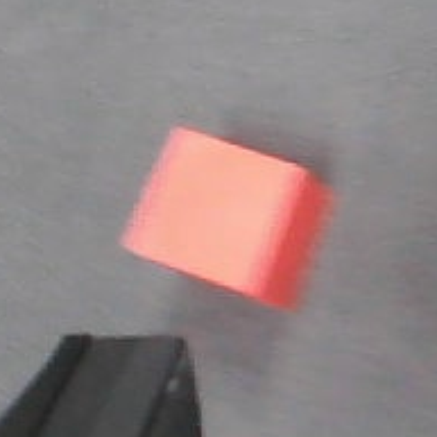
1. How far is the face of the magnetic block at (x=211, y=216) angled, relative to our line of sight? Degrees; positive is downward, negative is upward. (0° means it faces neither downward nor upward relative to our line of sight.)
-16
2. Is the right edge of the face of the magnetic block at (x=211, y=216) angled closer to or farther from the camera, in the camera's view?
Closer
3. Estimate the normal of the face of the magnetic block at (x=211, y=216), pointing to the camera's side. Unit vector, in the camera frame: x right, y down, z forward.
[-0.34, -0.26, -0.90]
